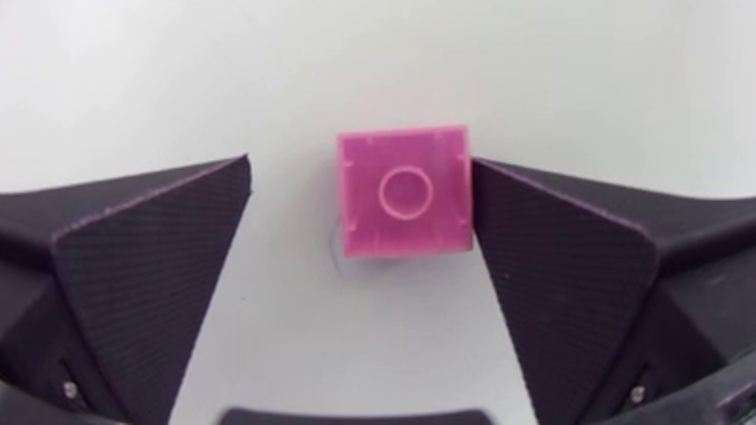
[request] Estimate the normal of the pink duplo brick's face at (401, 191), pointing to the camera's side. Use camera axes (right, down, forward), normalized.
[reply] [0.02, 0.27, -0.96]
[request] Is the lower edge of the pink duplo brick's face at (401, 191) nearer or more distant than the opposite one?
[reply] More distant.
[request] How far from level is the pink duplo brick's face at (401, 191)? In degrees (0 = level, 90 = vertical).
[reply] 5 degrees.
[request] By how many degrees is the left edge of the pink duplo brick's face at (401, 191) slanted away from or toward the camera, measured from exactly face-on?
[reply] Toward by 4 degrees.
